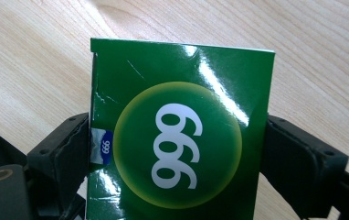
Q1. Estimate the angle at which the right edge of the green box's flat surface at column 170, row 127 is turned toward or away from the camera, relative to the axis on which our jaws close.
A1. 1 deg toward the camera

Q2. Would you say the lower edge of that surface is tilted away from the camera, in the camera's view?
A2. yes

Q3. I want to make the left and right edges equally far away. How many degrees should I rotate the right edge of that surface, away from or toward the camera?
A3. turn it 4 deg toward the camera

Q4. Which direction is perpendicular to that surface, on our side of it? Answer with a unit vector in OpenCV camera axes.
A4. [0.08, 0.11, -0.99]

